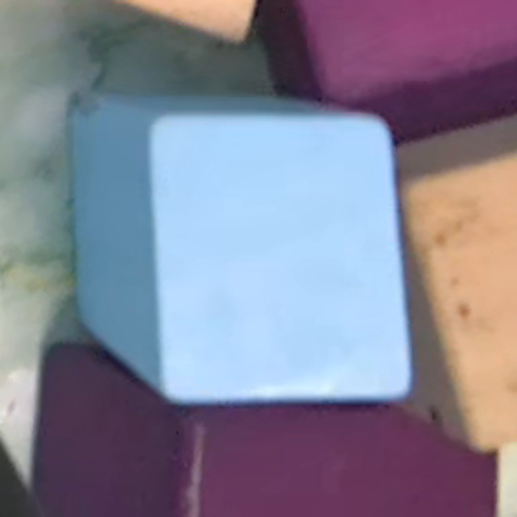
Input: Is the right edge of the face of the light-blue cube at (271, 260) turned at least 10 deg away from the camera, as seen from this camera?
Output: Yes
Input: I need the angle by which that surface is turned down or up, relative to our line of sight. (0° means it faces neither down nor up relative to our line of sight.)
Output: Down by 10 deg
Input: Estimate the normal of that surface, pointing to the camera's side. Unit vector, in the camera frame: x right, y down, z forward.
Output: [0.44, 0.15, -0.88]
